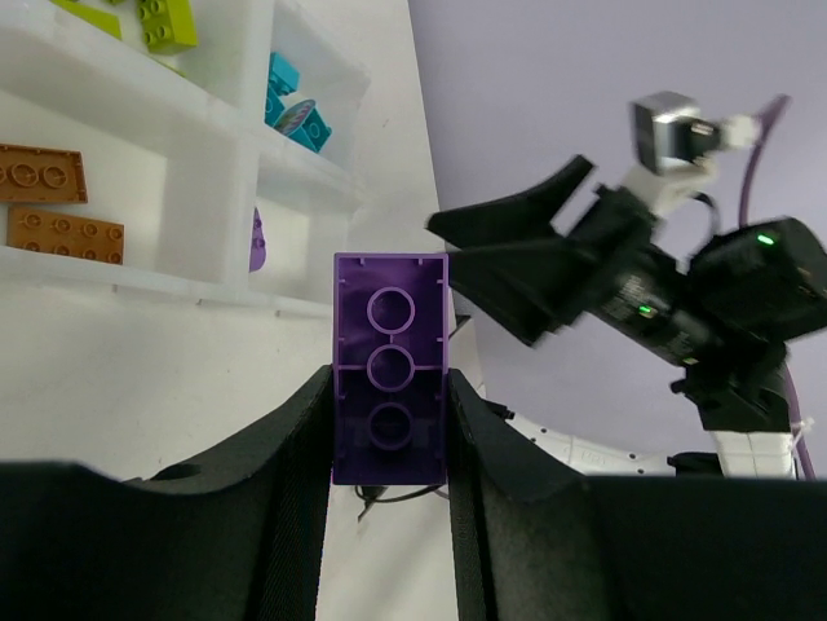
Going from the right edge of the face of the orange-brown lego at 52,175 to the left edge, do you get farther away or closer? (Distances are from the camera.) Closer.
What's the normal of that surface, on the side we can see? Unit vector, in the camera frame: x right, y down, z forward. x=0.85, y=0.02, z=-0.52
